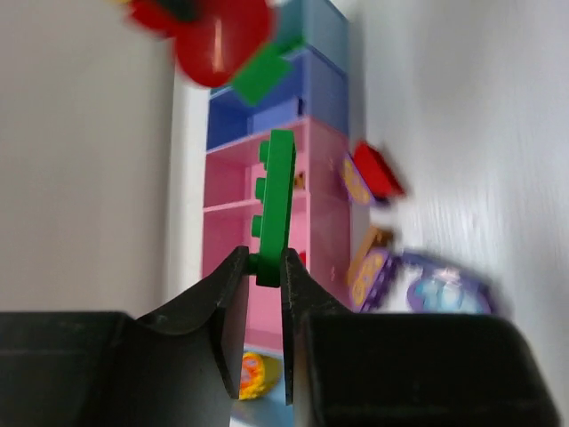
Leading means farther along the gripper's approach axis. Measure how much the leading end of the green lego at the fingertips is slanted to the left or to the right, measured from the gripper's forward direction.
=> Right by 8 degrees.
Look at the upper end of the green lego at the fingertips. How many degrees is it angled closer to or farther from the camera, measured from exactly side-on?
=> Farther by 6 degrees.
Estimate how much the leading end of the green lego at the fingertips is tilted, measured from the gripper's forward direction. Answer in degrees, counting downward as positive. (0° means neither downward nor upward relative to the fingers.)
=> -35
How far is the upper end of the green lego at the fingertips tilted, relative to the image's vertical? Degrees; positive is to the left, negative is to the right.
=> -7
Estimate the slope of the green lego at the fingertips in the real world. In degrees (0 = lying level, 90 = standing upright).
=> 1 degree.
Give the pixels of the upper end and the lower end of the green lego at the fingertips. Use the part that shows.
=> (284, 130) and (264, 286)
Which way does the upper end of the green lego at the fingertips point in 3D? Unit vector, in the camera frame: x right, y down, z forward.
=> (0.12, -0.99, 0.09)
